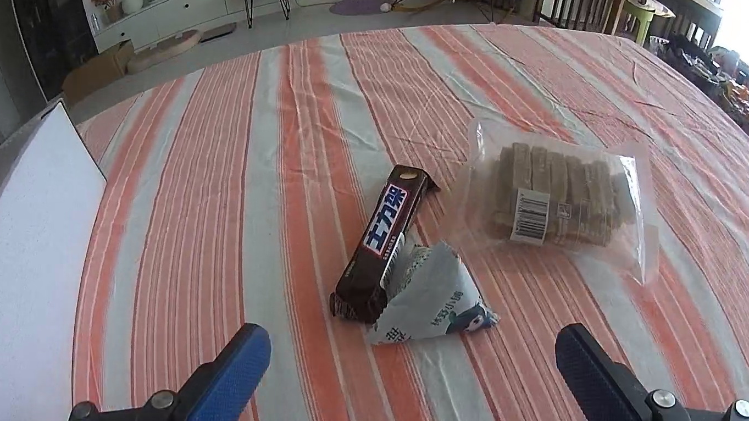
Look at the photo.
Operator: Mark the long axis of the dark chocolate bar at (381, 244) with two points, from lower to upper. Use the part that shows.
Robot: (349, 322) and (413, 166)
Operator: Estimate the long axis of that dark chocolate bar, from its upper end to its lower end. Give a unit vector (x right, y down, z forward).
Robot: x=-0.35, y=0.78, z=-0.52
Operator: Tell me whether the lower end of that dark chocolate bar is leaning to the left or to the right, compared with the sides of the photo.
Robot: left
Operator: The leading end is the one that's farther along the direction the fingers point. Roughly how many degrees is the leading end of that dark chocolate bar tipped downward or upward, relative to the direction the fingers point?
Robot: up by 42°
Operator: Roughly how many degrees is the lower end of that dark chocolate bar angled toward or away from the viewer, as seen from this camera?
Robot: toward by 29°
